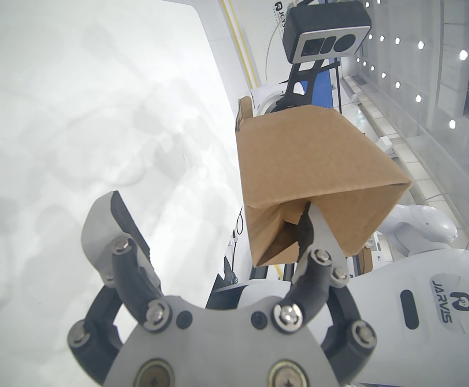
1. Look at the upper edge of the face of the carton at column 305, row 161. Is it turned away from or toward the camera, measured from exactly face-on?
away
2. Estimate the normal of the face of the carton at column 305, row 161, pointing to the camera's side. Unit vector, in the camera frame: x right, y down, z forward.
x=-0.18, y=-0.68, z=-0.71
